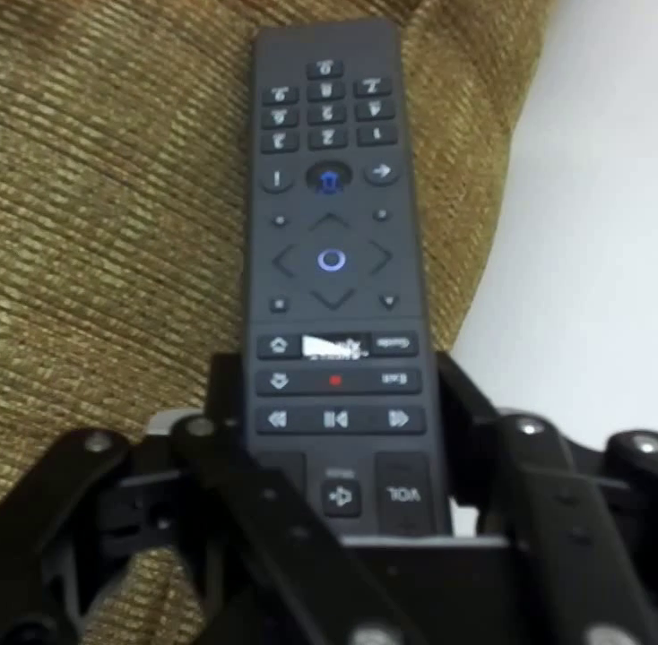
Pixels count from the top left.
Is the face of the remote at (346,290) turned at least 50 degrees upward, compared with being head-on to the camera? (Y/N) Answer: N
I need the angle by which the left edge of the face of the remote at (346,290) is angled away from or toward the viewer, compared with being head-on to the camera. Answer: 0 degrees
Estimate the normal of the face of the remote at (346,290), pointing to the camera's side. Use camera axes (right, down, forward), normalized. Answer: [-0.02, -0.44, -0.90]
